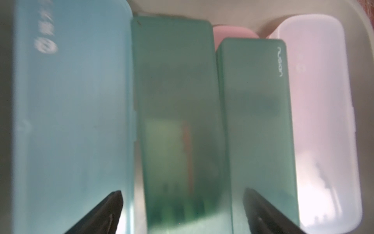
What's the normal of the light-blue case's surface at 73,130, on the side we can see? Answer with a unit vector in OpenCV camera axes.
[0.27, -0.06, -0.96]
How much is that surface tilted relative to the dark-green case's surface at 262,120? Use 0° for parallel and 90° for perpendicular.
4°
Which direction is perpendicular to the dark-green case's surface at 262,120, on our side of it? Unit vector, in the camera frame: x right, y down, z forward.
[0.21, -0.08, -0.97]
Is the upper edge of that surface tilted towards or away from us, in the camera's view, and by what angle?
4° away
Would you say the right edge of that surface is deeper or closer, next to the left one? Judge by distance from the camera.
deeper
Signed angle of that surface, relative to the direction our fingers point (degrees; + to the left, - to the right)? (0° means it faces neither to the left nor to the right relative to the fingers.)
-13
